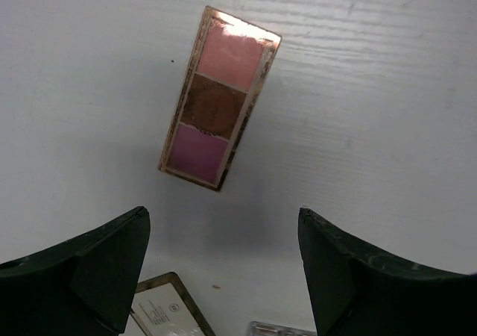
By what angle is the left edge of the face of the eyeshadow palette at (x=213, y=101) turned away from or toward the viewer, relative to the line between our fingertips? away from the viewer by 4 degrees
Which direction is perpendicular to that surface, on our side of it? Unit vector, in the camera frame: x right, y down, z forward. [-0.06, 0.33, -0.94]
